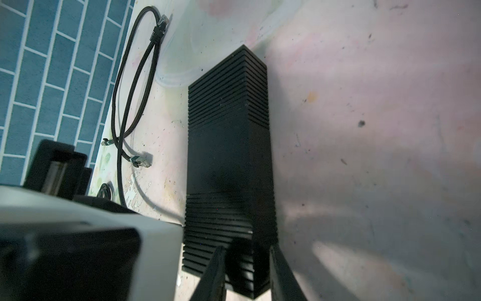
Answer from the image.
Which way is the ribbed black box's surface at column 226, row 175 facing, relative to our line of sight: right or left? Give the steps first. Normal (right, down, forward): [-0.61, -0.18, -0.77]
Result: left
